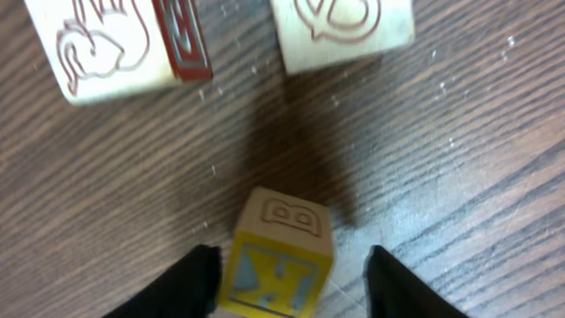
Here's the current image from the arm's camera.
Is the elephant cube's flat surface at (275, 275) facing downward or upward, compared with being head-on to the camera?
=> downward
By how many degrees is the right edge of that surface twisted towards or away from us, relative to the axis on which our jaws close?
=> 2° towards us
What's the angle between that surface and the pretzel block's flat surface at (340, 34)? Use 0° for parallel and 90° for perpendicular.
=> 8°
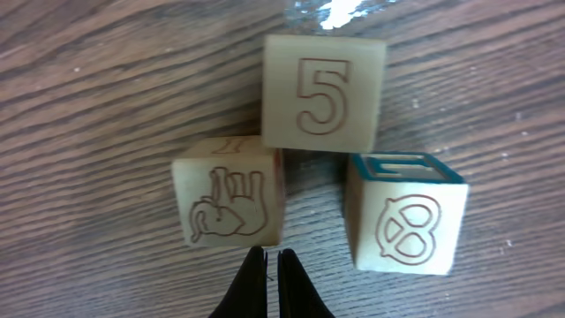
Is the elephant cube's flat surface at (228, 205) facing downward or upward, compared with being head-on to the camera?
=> downward
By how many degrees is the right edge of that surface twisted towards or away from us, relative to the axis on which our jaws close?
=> 4° towards us
